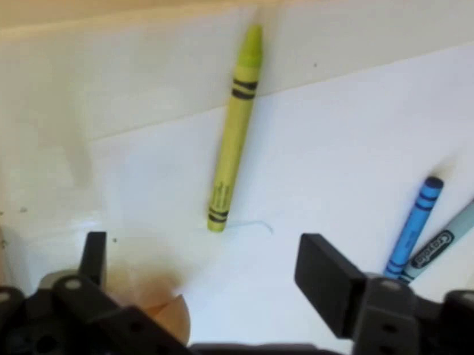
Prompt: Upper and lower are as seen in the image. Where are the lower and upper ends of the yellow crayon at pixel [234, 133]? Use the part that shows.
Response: [214, 231] and [256, 24]

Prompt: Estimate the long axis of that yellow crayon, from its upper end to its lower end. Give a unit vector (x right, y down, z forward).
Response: (-0.17, 0.80, 0.57)

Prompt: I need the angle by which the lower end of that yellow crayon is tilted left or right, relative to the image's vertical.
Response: Left by 11 degrees.

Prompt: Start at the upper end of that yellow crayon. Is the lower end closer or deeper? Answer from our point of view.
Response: Deeper.

